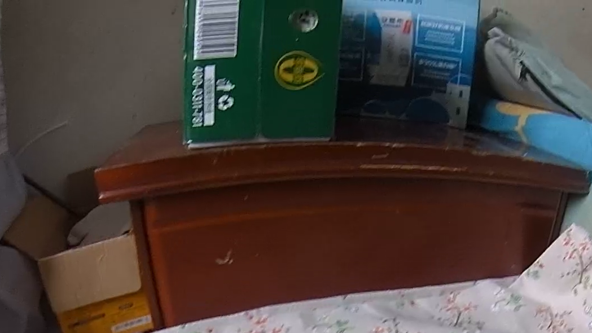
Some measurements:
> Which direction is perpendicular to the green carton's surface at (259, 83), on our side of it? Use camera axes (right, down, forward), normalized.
x=0.14, y=0.19, z=-0.97
